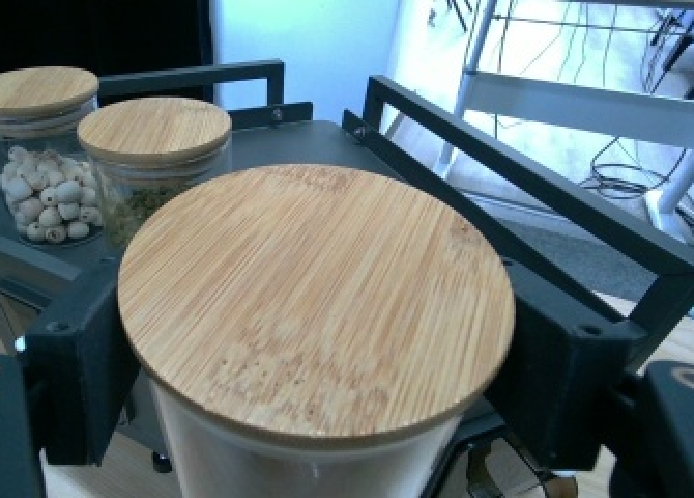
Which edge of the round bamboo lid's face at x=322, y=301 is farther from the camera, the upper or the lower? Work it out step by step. Normal (right, down, forward): [0.13, -0.73, -0.67]
Result: upper
